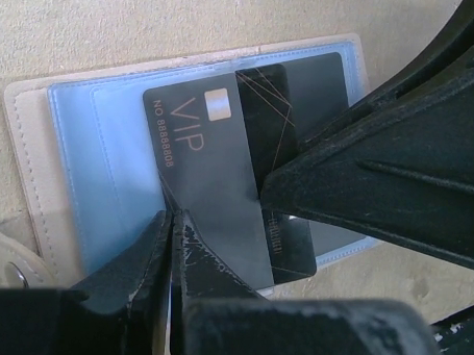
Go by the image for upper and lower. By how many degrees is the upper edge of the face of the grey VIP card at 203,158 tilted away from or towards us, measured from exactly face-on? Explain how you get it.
Normal (right, down, forward): (0.42, 0.08, -0.91)
Result: 2° towards
